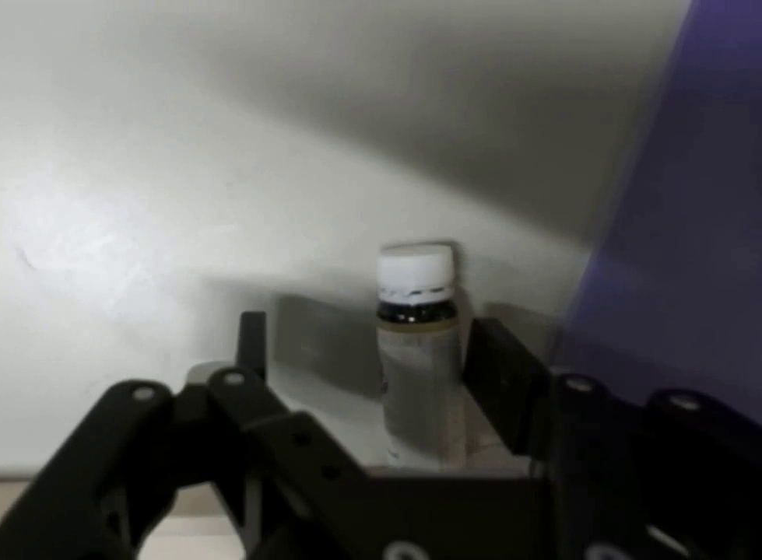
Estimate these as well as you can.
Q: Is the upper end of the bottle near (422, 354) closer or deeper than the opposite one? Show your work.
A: Ends: upper (412, 244); lower (433, 470)
Axis, lower to upper (right, down, forward): x=-0.10, y=-0.99, z=-0.13
Result: closer
